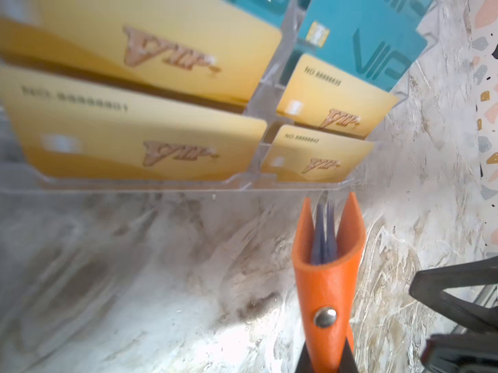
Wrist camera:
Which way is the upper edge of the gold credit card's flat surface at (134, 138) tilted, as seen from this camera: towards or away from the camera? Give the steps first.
Normal (right, down, forward): x=0.25, y=0.80, z=-0.54
Result: Towards.

